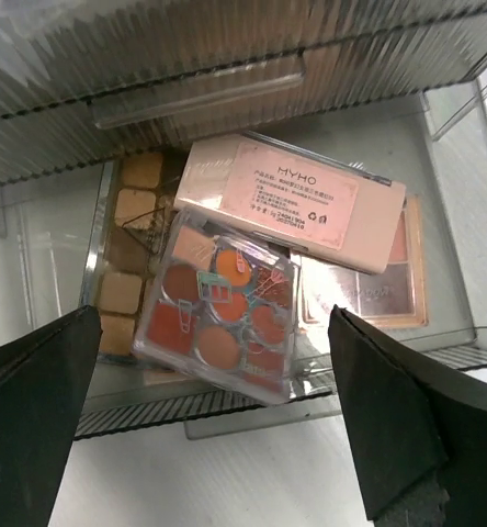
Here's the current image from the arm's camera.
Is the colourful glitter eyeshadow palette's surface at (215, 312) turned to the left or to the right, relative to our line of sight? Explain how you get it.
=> Normal (right, down, forward): [0.25, -0.13, -0.96]
Result: Right
